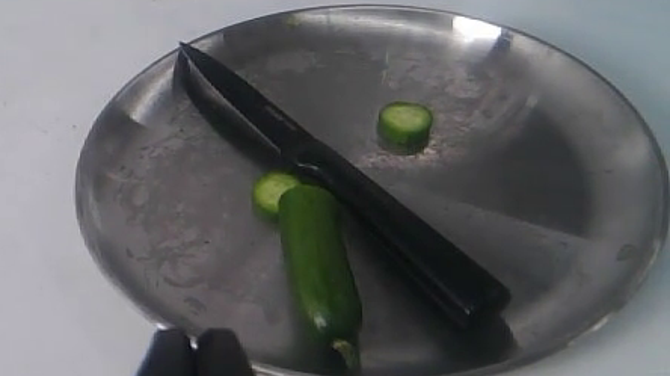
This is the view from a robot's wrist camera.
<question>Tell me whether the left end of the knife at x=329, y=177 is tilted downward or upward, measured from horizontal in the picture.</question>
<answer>upward</answer>
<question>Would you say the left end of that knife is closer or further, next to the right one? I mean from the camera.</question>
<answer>further</answer>
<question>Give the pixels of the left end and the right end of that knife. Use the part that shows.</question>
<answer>x=171, y=55 and x=502, y=310</answer>
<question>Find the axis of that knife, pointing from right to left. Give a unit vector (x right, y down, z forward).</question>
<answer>x=-0.64, y=-0.51, z=0.57</answer>
